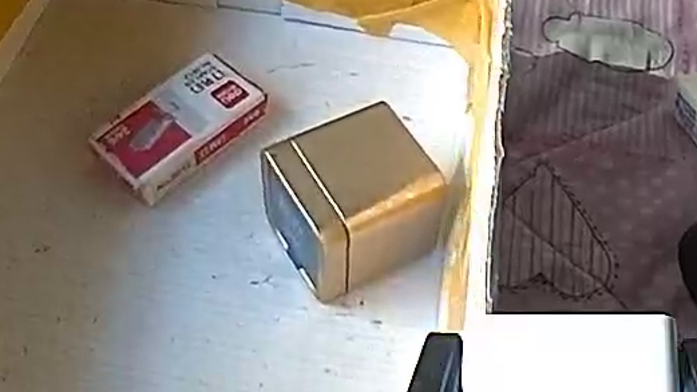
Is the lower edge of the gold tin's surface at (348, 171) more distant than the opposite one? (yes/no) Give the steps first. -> Normal (right, down, forward): x=0.05, y=-0.59, z=-0.81
Result: No.
